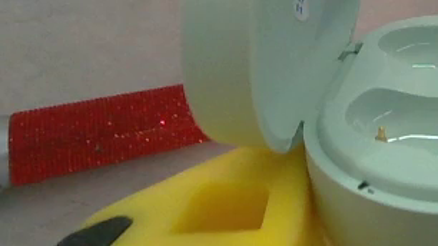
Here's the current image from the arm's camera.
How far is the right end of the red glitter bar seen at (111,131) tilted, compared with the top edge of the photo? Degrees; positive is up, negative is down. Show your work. Ends: right (203,111); left (0,155)
Result: 12
